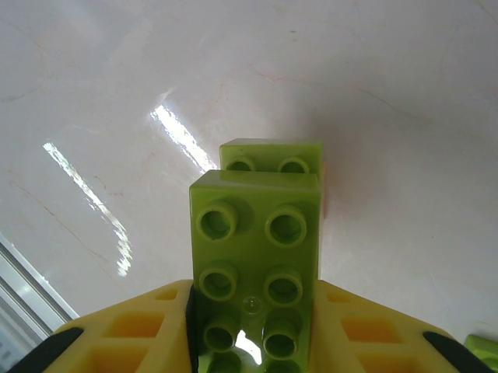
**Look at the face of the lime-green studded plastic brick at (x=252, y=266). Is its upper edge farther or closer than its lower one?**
Closer.

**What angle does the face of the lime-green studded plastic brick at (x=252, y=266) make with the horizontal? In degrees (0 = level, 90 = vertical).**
10 deg.

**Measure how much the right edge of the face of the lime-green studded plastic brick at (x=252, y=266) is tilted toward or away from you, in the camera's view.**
Toward by 7 deg.

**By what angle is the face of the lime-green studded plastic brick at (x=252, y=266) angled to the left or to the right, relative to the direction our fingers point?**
Left by 7 deg.

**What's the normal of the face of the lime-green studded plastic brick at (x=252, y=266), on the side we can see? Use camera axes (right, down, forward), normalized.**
[-0.12, 0.22, -0.97]

